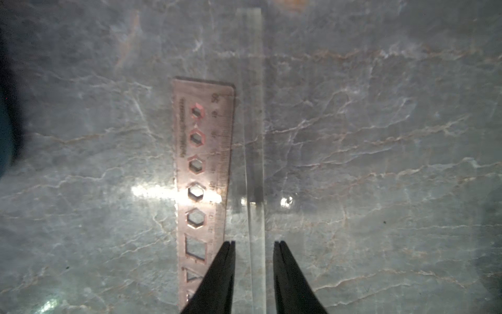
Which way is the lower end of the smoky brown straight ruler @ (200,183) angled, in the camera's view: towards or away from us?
Away from us.

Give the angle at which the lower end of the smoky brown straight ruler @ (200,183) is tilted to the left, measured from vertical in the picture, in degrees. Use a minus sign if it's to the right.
3

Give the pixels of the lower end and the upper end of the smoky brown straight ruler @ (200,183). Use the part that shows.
(192,307) and (206,81)

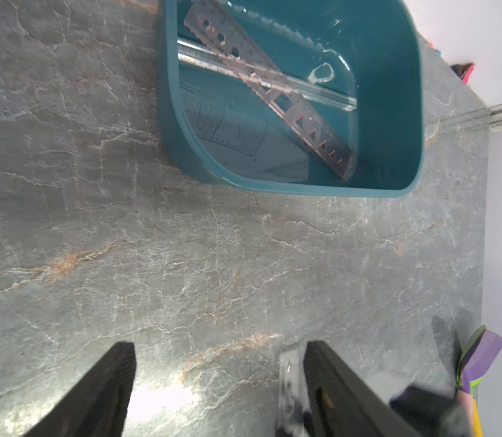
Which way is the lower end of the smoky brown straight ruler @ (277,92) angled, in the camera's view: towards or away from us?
Away from us.

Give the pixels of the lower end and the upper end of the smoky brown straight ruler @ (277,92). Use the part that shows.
(354,172) and (192,3)

